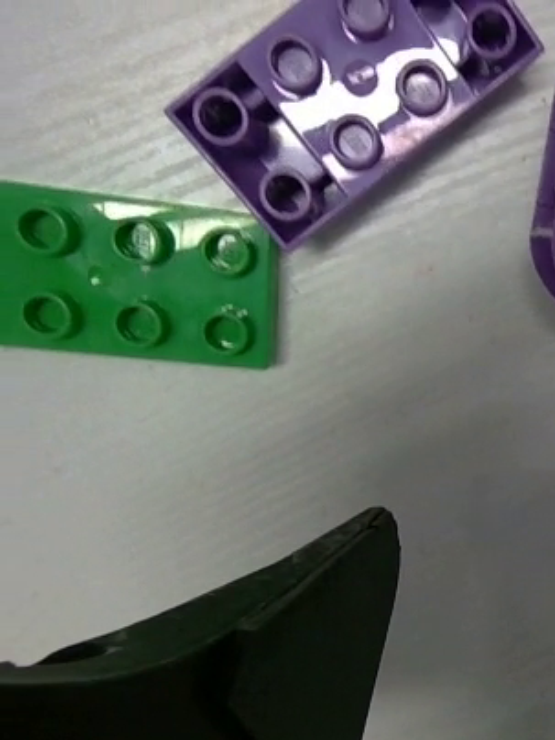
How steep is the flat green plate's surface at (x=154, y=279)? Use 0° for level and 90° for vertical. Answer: 2 degrees.
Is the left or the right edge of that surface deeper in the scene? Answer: Left.
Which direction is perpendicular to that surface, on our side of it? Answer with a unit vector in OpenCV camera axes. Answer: [-0.17, 0.20, -0.97]
